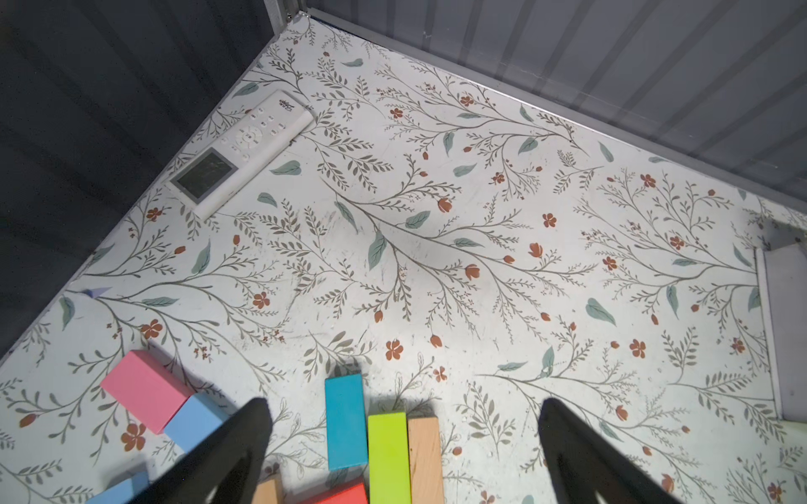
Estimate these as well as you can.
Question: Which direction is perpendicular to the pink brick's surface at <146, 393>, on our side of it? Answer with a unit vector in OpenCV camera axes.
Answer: x=0.09, y=-0.35, z=-0.93

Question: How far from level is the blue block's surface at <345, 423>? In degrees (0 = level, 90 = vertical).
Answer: 2 degrees

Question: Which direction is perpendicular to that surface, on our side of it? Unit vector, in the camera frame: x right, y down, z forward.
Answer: x=0.09, y=-0.32, z=-0.94

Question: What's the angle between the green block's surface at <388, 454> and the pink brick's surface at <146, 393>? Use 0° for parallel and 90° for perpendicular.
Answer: 1 degree

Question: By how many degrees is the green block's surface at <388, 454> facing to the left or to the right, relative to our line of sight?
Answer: to the right by 2 degrees

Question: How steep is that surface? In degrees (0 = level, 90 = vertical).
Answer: 1 degree

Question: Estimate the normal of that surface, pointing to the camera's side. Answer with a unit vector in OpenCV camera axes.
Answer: x=0.07, y=-0.33, z=-0.94

